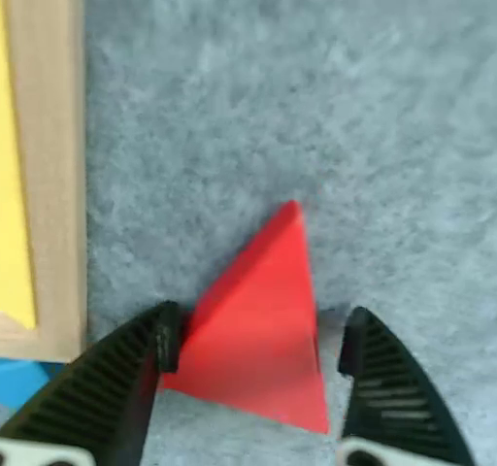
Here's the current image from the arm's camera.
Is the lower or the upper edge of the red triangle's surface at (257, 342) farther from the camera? The lower edge.
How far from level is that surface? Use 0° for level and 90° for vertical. 1°.
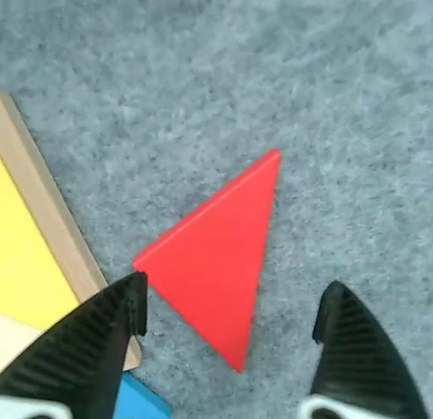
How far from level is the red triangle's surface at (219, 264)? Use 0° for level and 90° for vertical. 0°.
